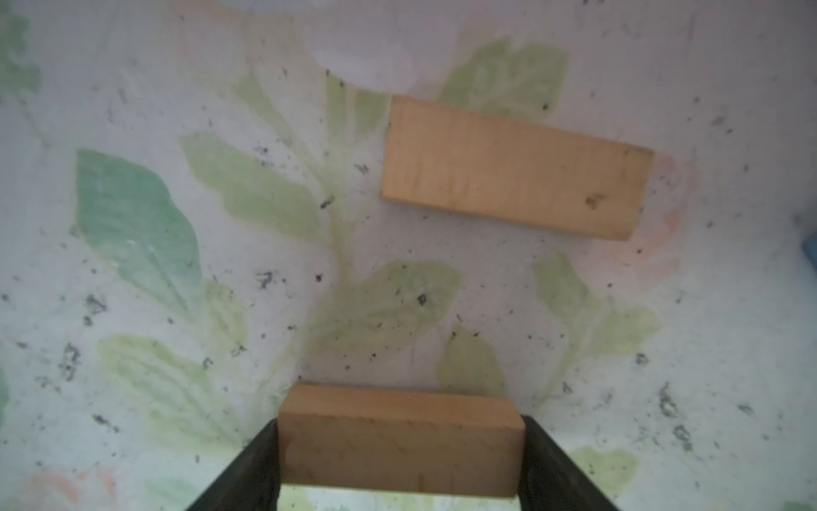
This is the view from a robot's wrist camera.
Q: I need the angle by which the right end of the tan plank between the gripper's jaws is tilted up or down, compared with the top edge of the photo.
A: 5 deg down
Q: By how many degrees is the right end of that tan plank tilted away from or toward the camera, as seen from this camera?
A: 2 deg away
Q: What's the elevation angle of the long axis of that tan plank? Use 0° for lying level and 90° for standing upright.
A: 4 deg
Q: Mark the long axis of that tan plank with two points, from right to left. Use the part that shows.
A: (x=527, y=453) and (x=274, y=433)
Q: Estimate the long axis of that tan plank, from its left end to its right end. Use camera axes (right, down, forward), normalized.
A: (1.00, 0.08, 0.02)
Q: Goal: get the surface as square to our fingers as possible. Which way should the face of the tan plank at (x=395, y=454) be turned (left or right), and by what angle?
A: turn it 1 deg right
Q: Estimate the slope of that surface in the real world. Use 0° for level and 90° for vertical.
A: 5 deg
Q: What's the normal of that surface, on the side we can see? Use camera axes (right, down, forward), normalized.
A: (0.02, 0.06, -1.00)
